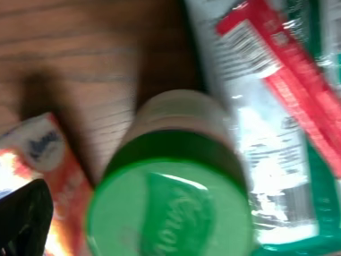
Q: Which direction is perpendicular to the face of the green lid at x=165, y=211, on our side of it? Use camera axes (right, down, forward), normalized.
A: x=-0.12, y=0.34, z=-0.93
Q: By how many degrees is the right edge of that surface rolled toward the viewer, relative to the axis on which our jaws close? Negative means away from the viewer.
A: 2
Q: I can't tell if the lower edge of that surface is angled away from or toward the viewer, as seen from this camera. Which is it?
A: away
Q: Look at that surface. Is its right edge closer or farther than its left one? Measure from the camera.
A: closer
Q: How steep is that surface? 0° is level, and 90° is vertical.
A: 5°
